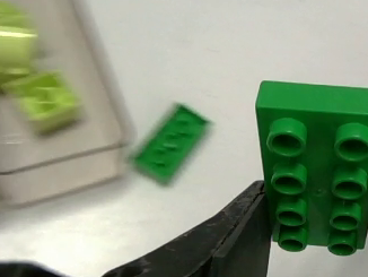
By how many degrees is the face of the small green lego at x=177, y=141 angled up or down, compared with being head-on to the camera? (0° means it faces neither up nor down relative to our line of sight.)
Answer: up by 23 degrees
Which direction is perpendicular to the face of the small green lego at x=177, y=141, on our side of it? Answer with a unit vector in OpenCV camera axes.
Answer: [0.18, -0.39, -0.90]
